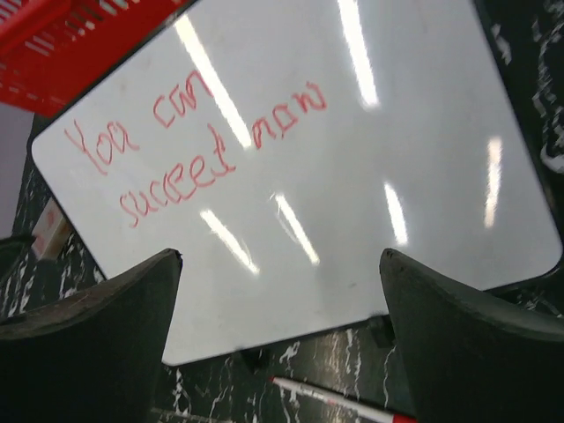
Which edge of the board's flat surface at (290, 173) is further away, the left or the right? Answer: the left edge
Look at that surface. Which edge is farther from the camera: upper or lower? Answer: the lower edge
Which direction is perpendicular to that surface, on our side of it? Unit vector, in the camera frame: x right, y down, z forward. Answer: (-0.30, 0.34, -0.89)
